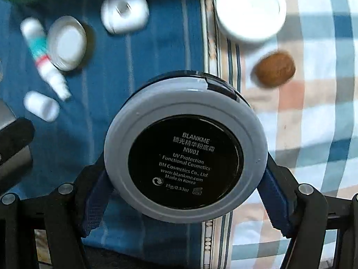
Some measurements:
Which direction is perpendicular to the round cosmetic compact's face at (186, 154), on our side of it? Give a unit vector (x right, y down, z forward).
[-0.07, 0.36, -0.93]
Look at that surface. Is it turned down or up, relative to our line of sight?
Down.
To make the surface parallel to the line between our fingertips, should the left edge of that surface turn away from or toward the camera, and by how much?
Turn it 3 degrees toward the camera.
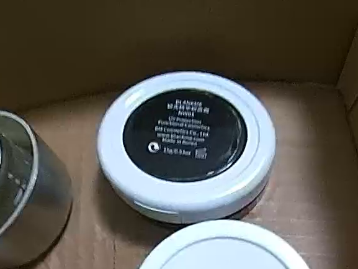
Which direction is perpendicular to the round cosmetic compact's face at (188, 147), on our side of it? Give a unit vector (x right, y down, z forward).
[-0.10, -0.55, -0.83]
